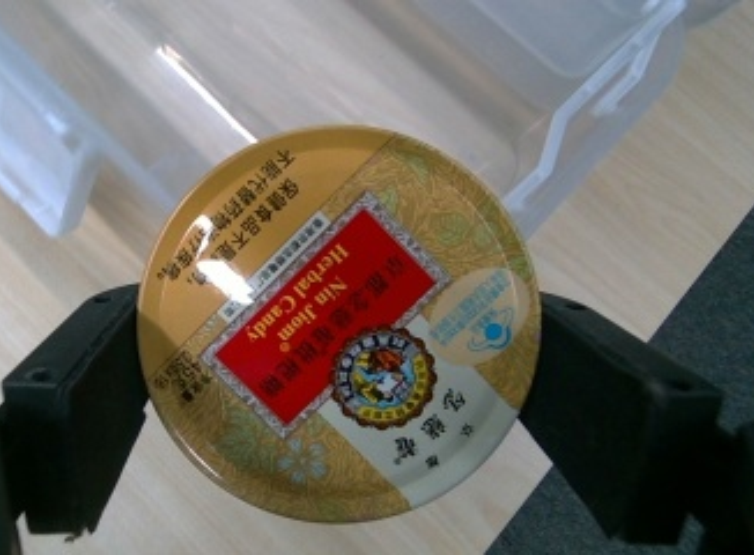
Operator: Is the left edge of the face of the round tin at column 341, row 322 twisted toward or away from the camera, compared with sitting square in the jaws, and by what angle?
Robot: 2° away
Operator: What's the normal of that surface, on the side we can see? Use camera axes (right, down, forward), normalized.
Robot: x=0.17, y=0.01, z=-0.99
